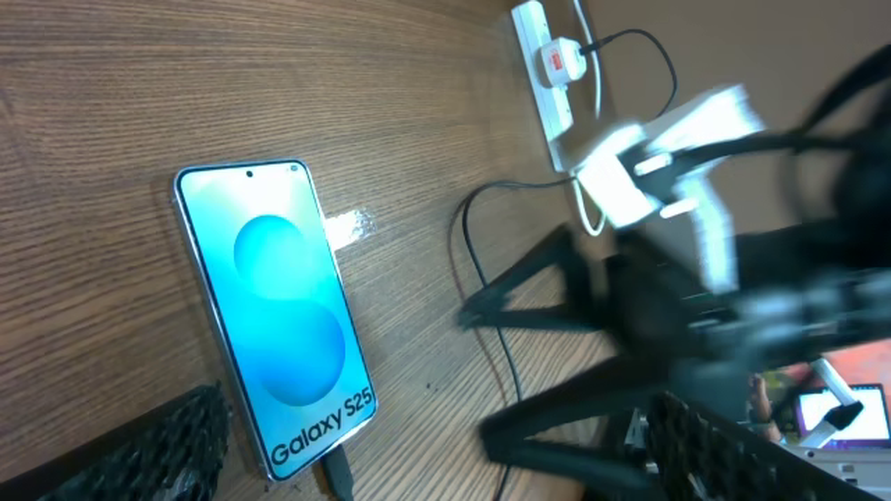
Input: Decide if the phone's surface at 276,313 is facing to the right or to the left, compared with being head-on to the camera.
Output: to the right
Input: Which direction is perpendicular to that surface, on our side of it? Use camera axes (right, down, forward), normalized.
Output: [0.78, -0.17, -0.61]
